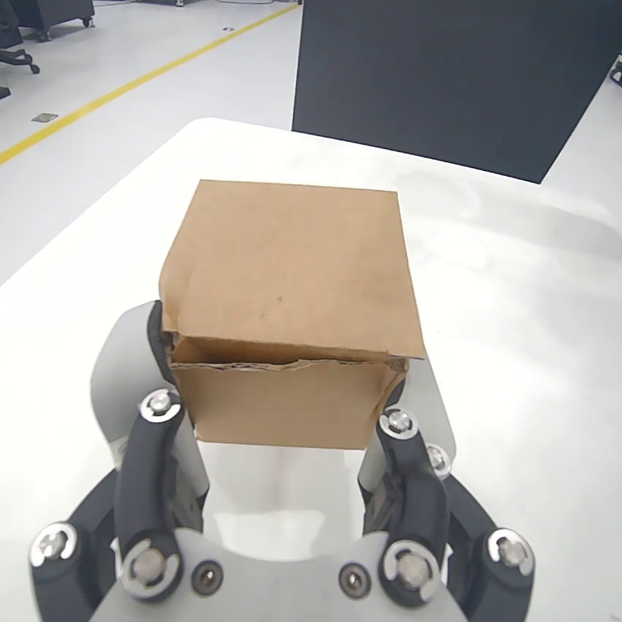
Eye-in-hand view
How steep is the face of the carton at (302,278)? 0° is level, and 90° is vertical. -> 5°
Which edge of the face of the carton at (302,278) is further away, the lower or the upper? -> upper
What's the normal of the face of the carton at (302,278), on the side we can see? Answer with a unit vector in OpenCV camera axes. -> (0.06, -0.63, -0.78)
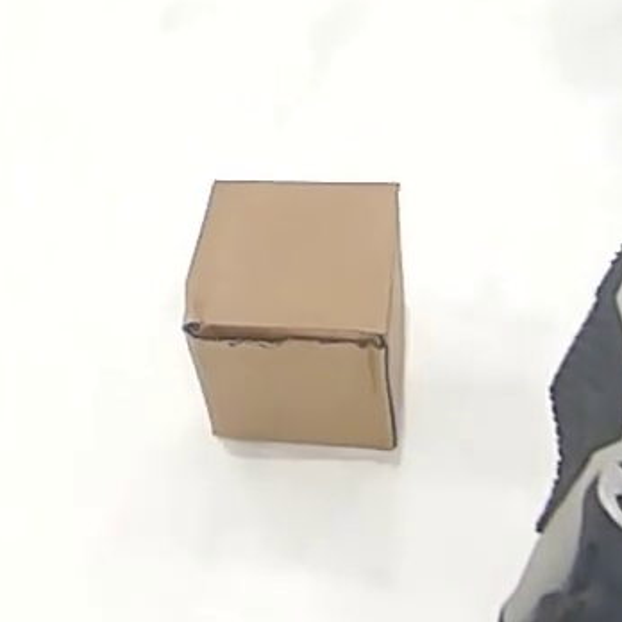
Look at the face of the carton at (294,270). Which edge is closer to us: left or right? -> right
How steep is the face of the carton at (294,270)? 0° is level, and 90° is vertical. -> 3°
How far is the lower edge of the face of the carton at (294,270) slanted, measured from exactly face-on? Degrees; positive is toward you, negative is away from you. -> 35
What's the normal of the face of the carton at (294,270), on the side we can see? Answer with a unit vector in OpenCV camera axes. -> (-0.12, -0.53, -0.84)
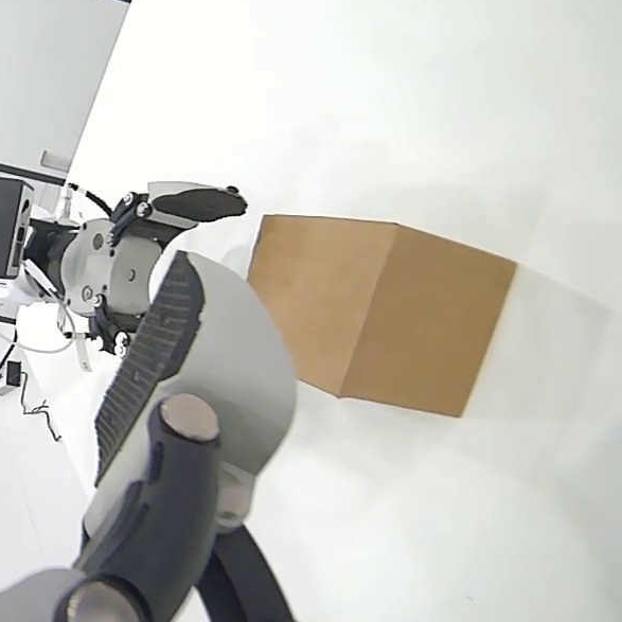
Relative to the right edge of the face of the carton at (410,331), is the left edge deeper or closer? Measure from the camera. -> closer
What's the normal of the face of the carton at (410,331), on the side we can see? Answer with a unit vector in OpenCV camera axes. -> (0.65, 0.23, -0.73)
